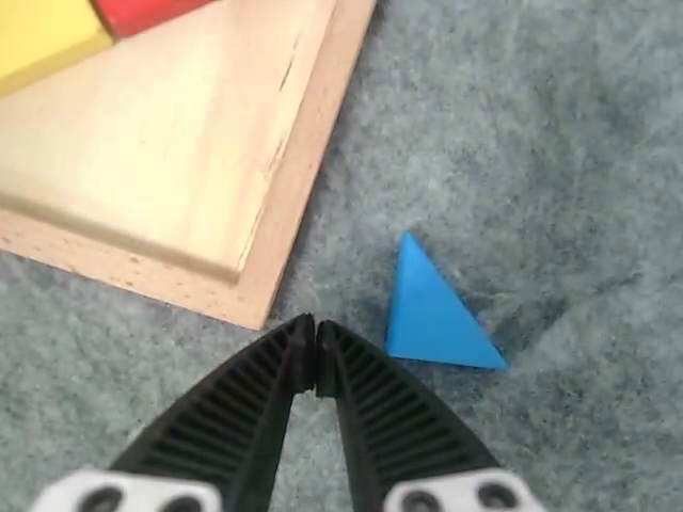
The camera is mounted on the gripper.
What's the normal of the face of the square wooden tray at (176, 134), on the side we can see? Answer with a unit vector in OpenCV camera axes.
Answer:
(0.07, 0.02, -1.00)
